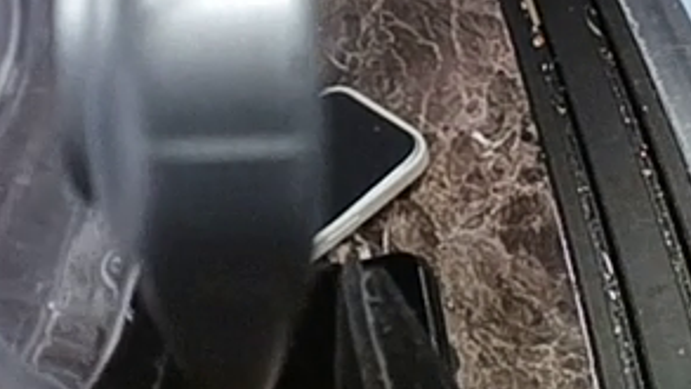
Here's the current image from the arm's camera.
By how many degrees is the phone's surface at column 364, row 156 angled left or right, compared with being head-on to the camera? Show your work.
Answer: Normal (right, down, forward): (-0.32, -0.51, -0.80)
Result: Left by 21 degrees.
